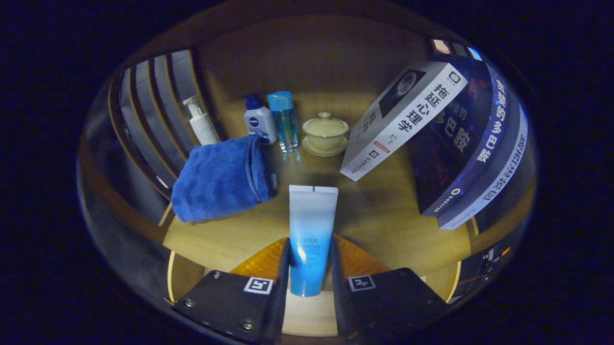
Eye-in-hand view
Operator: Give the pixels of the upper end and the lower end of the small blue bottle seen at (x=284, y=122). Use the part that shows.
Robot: (x=278, y=91) and (x=291, y=152)
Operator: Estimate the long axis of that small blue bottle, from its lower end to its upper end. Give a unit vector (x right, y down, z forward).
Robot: [-0.09, -0.65, -0.75]
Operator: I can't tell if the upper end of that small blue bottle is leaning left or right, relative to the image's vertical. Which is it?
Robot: Left
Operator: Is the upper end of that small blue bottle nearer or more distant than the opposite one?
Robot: Nearer
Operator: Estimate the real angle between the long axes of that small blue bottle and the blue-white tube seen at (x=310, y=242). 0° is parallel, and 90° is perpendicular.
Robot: 57°
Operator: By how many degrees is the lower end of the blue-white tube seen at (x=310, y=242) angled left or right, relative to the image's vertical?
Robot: 5° left
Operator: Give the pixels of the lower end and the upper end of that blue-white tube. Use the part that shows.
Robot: (x=305, y=296) and (x=314, y=186)
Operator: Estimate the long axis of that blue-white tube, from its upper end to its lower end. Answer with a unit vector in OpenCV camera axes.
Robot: [-0.07, 0.99, -0.12]
